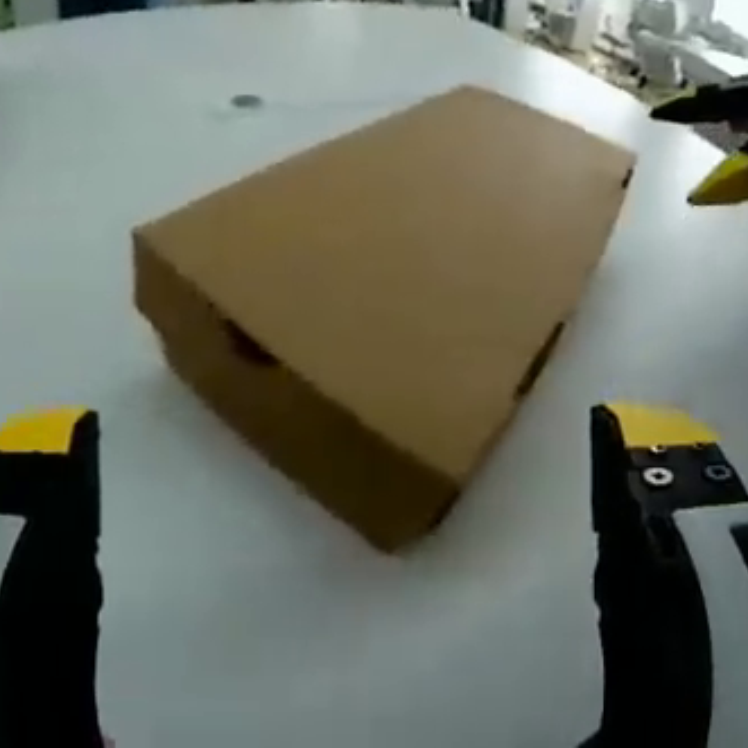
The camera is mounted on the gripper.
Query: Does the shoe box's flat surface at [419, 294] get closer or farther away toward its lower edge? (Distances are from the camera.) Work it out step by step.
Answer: Normal (right, down, forward): [0.14, -0.57, -0.81]
Result: closer
